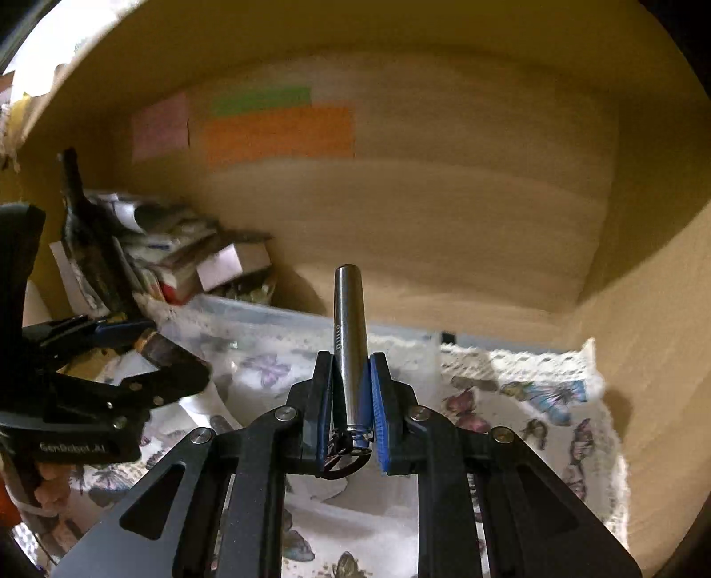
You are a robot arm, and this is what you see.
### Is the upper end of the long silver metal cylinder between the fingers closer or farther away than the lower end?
farther away

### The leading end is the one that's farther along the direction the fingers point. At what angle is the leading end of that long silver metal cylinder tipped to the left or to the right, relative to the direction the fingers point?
left by 3 degrees

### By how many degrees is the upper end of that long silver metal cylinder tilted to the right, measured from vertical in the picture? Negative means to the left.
-4

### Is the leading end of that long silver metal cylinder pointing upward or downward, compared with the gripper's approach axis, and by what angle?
up by 29 degrees

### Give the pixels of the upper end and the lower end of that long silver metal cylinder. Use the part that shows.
(x=347, y=264) and (x=360, y=450)

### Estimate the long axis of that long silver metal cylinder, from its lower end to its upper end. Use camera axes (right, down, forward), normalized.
[-0.06, -0.68, 0.73]

